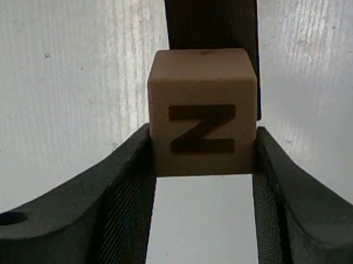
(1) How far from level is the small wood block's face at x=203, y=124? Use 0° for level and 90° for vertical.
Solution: 2°
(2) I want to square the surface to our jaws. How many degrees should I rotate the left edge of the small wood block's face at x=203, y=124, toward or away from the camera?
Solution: turn it away from the camera by 1°
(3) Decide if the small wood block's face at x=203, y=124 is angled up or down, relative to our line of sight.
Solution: down
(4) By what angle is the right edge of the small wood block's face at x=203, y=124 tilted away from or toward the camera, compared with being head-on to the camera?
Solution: toward by 2°
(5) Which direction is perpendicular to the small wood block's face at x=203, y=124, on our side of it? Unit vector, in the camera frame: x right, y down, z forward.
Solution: [-0.08, 0.43, -0.90]
